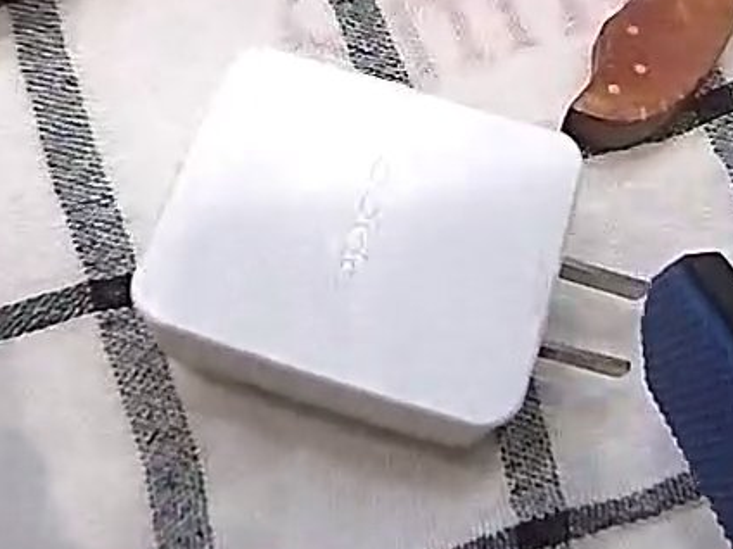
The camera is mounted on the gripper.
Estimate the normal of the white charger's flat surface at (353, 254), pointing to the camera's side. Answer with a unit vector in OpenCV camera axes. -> (0.06, -0.26, -0.96)
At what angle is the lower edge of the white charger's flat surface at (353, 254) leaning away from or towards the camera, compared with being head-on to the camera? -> 16 degrees towards
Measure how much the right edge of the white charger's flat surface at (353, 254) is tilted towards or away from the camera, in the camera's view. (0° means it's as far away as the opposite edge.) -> 3 degrees away
